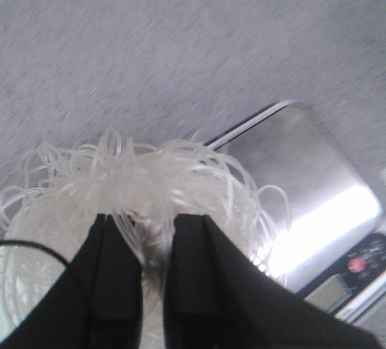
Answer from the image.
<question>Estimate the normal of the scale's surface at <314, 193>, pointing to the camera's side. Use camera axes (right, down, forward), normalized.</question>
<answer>[0.30, -0.27, -0.92]</answer>
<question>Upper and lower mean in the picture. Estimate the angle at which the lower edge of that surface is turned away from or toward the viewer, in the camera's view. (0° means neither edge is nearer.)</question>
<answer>toward the viewer by 16°</answer>
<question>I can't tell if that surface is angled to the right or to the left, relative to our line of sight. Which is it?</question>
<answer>to the right</answer>
